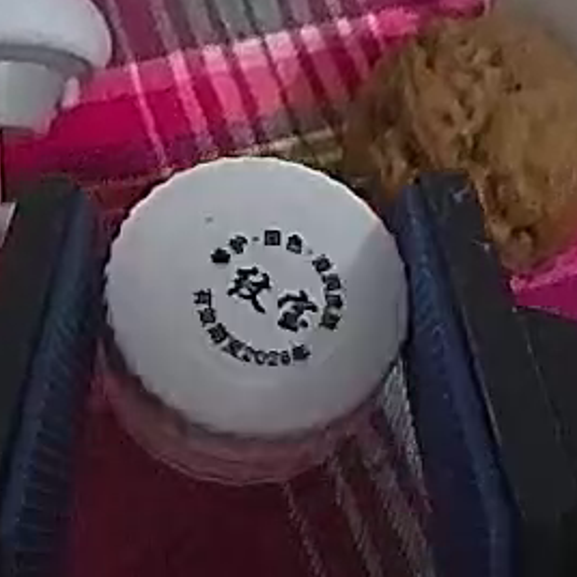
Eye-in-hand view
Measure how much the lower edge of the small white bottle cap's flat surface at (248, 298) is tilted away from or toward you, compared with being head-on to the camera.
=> 14 degrees toward
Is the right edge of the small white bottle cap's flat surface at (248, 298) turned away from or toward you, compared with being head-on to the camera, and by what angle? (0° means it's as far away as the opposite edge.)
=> 6 degrees away
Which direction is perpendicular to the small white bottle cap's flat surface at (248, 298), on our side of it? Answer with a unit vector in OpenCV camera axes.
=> [0.13, -0.24, -0.96]
